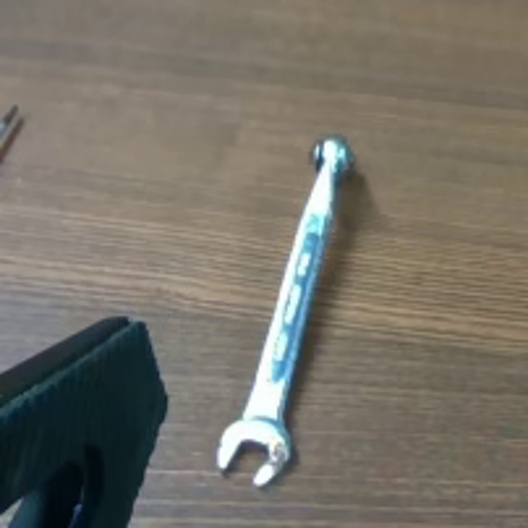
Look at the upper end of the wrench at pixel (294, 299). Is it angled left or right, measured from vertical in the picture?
right
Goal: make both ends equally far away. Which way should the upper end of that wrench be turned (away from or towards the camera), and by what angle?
turn it 36 degrees towards the camera
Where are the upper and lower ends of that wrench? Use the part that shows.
(339, 136) and (244, 483)
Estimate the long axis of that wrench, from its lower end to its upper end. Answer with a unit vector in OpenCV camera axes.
x=0.22, y=-0.78, z=0.59
